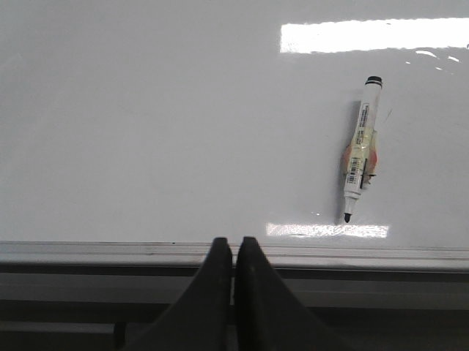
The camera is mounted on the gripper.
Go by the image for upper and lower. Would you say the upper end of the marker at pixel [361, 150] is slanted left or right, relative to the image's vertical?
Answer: right
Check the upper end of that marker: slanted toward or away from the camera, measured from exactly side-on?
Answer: away
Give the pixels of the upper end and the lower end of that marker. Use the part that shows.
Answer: [375, 76] and [347, 222]
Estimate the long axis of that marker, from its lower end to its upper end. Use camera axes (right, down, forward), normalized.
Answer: x=0.24, y=-0.96, z=0.15
